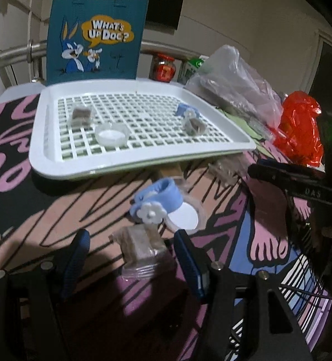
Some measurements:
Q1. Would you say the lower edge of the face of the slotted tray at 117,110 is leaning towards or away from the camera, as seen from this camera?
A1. towards the camera

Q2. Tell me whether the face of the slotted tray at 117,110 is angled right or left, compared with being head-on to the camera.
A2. right

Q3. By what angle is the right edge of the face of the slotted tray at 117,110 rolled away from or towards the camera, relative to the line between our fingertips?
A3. 8° away from the camera

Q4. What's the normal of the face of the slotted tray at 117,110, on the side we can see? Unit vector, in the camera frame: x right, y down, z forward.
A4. x=0.29, y=-0.67, z=-0.68

